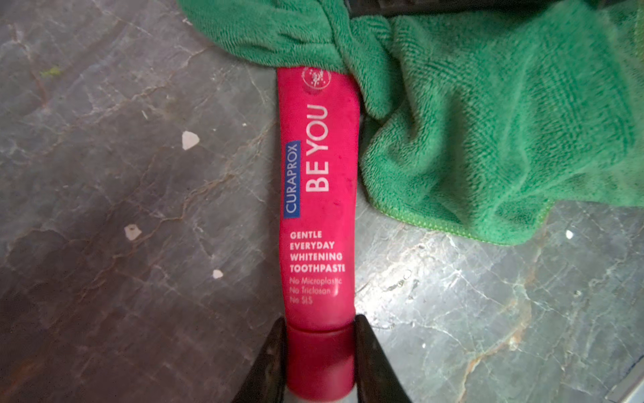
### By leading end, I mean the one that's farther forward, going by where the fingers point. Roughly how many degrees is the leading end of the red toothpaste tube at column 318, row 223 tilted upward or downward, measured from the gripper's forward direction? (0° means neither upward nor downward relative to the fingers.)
51° up

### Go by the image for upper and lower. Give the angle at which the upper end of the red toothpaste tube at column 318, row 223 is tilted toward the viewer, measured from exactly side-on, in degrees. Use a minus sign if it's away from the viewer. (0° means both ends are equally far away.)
-10

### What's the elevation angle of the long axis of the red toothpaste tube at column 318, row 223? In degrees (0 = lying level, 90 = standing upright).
7°

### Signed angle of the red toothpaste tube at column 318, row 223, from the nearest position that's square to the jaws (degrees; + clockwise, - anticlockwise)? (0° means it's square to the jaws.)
-1

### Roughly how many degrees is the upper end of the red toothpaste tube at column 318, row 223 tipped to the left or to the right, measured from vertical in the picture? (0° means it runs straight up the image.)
1° left

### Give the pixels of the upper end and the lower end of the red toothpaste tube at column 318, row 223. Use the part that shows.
column 315, row 67 and column 321, row 401

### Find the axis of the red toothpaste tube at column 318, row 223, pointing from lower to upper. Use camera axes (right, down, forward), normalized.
x=-0.02, y=-0.98, z=0.21

